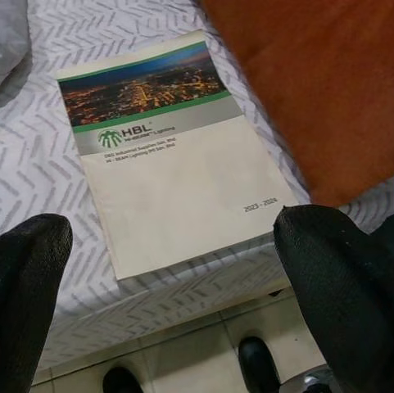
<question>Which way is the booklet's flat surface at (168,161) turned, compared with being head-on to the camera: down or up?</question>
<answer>Up</answer>
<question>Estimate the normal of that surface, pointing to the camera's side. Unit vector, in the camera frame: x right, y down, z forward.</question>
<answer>x=0.15, y=-0.46, z=-0.88</answer>
